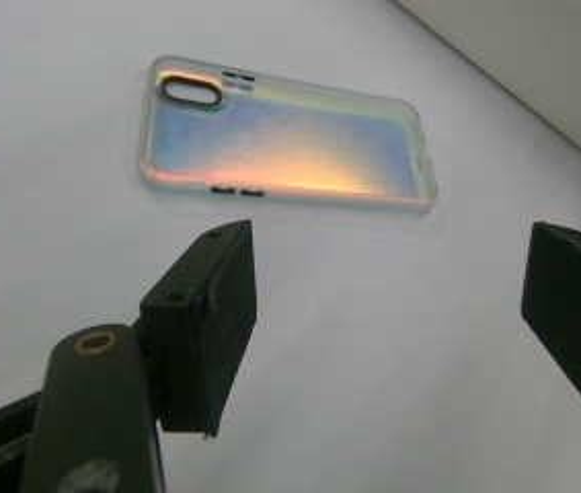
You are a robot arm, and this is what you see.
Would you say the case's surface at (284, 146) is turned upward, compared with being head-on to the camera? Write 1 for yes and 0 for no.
1

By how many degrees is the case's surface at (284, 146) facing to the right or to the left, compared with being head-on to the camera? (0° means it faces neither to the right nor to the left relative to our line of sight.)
15 deg to the right

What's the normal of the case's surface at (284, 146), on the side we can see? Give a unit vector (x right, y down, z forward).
(0.21, -0.46, -0.86)

